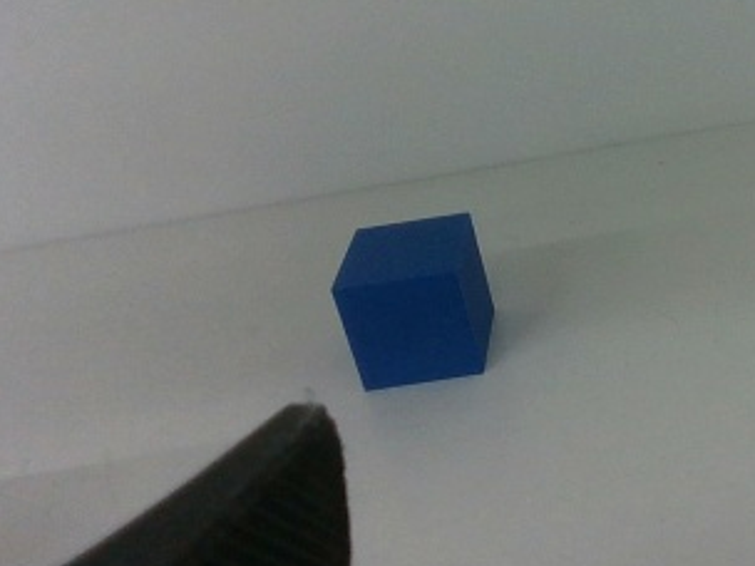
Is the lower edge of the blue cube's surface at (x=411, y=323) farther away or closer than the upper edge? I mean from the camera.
farther away
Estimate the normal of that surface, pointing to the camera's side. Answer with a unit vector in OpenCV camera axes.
[-0.09, 0.58, -0.81]
